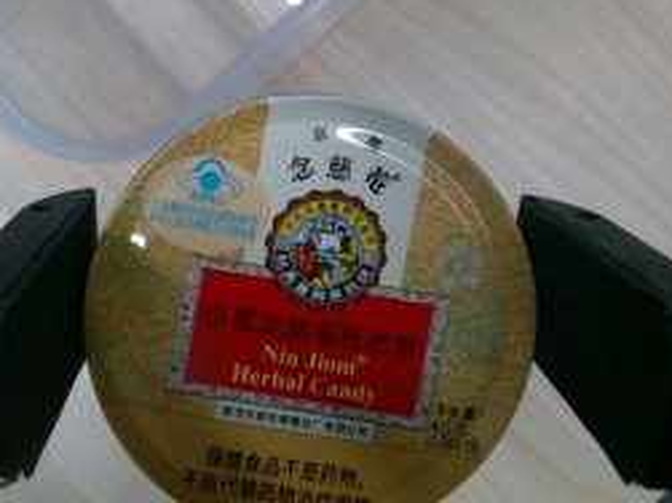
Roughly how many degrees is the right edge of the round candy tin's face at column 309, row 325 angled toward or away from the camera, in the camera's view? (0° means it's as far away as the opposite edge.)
5 degrees away from the camera
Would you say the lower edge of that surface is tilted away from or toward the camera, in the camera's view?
away from the camera
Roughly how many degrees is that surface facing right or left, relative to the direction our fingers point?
2 degrees left
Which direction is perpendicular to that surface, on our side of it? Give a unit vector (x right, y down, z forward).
x=0.13, y=0.13, z=-0.98
